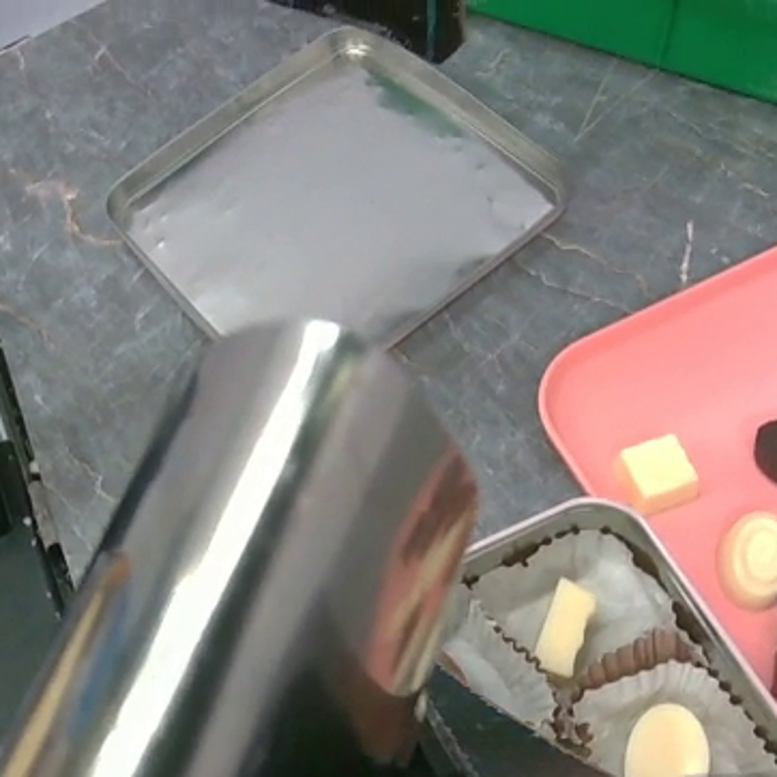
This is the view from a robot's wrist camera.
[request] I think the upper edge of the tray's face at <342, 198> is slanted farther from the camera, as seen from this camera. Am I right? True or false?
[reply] true
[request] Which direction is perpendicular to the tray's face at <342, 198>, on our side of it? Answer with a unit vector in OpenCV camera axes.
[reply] (-0.11, -0.51, -0.85)
